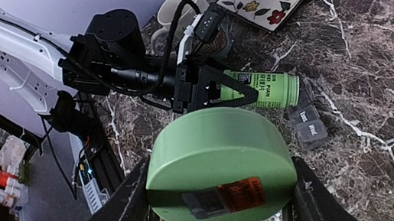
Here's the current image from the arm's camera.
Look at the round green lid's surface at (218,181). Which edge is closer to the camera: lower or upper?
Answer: Upper
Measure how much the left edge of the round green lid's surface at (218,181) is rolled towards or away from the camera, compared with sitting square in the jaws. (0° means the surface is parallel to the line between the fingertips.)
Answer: Towards by 4 degrees
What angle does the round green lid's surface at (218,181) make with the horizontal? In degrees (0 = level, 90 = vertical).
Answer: 67 degrees
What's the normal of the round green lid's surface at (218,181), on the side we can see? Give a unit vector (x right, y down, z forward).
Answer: [-0.02, 0.54, -0.84]
